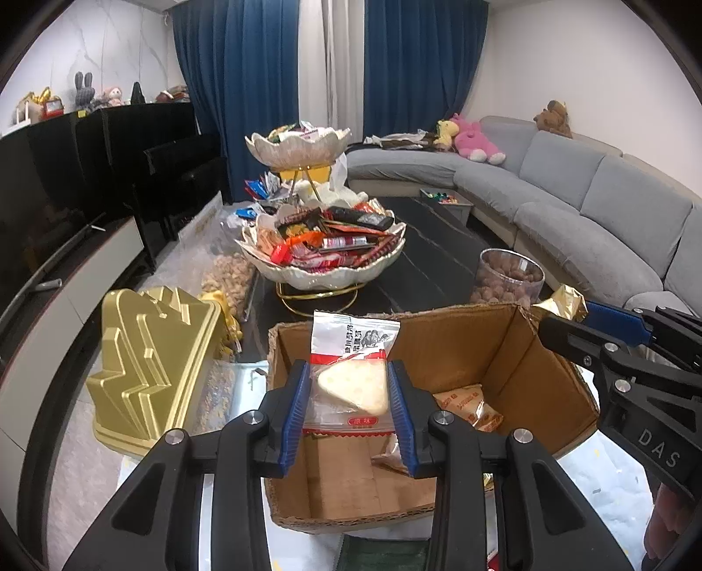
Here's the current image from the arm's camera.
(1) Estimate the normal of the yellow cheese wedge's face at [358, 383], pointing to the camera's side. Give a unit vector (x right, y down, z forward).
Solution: [0.00, -0.63, -0.78]
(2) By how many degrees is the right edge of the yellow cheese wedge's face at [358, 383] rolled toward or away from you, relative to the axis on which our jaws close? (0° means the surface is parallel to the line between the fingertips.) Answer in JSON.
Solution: {"direction": "toward", "degrees": 1}
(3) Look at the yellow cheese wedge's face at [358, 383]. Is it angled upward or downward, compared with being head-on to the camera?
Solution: Up.
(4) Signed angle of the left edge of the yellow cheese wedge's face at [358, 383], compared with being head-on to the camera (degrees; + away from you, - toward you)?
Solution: -1
